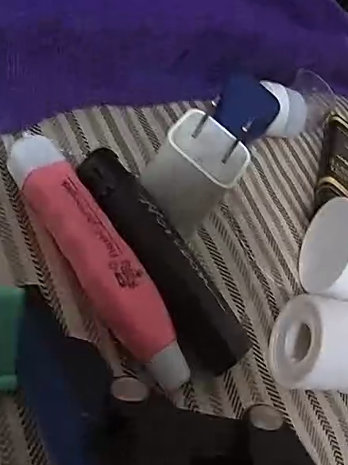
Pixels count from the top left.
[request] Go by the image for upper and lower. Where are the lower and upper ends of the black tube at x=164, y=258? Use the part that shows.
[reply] x=231, y=367 and x=91, y=153
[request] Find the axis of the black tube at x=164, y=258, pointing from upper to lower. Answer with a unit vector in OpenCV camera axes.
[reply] (0.59, 0.80, -0.16)
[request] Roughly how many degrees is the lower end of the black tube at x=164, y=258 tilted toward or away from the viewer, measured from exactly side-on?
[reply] toward by 8 degrees
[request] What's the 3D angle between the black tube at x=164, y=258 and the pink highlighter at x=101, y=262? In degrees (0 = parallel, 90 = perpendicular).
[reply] 2 degrees
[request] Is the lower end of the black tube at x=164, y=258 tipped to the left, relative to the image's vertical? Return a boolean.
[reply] false
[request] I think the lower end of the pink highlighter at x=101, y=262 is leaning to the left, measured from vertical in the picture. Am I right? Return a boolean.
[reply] false
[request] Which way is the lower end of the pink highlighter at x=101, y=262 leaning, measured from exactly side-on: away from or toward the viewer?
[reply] toward
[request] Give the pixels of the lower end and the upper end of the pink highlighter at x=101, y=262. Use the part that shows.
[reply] x=180, y=386 and x=16, y=141
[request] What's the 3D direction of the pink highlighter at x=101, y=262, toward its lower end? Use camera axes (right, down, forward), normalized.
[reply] (0.61, 0.77, -0.17)
